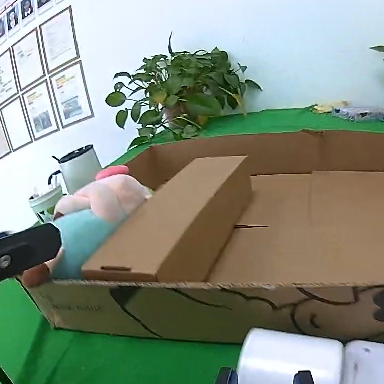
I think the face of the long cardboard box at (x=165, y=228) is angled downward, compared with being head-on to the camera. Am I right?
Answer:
no
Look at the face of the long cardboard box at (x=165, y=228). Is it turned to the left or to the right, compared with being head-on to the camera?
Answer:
to the left
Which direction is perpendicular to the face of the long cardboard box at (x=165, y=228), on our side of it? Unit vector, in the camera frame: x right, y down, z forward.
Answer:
(-0.19, -0.91, -0.37)
